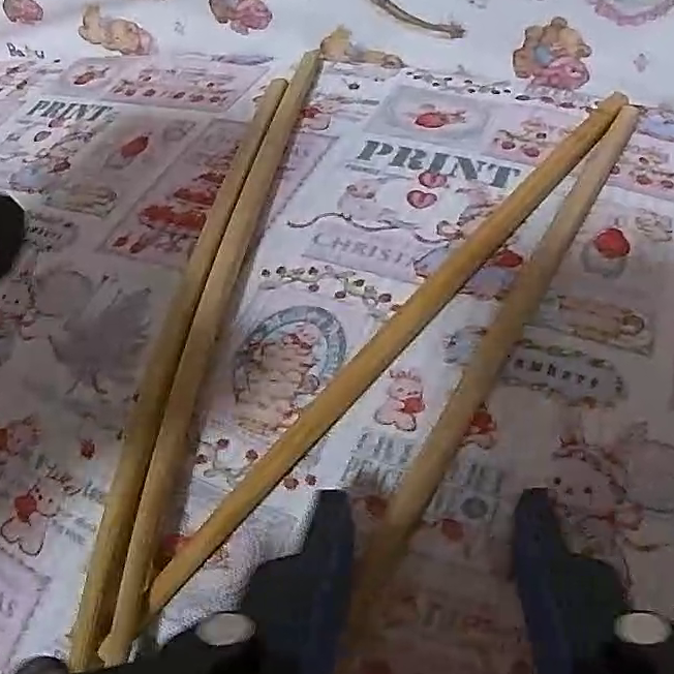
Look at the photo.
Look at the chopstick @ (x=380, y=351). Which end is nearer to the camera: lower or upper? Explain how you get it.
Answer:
Ends: upper (x=623, y=97); lower (x=143, y=609)
Axis, lower to upper (right, down, forward): (0.65, -0.65, 0.39)
Result: Lower.
